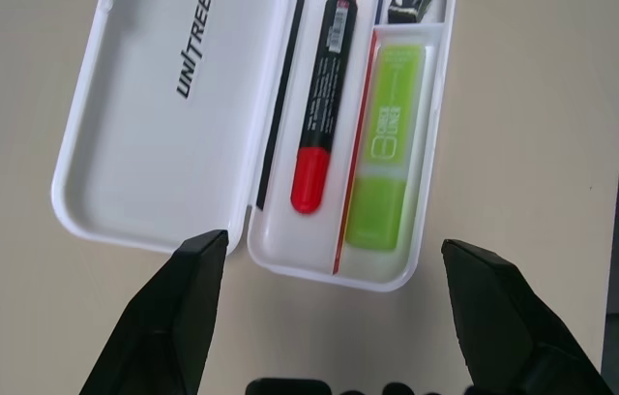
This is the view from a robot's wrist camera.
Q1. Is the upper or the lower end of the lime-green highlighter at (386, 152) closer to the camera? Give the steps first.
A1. Ends: upper (404, 44); lower (370, 249)
Axis, lower to upper (right, down, forward): (0.18, -0.96, 0.19)
Result: Lower.

